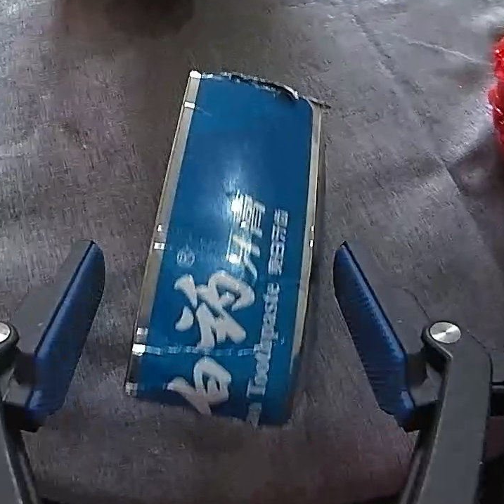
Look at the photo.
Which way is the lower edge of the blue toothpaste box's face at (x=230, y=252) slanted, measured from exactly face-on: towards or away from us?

towards us

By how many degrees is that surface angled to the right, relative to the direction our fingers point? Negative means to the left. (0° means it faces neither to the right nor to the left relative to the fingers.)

6

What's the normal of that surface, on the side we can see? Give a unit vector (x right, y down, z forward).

x=0.17, y=-0.21, z=-0.96

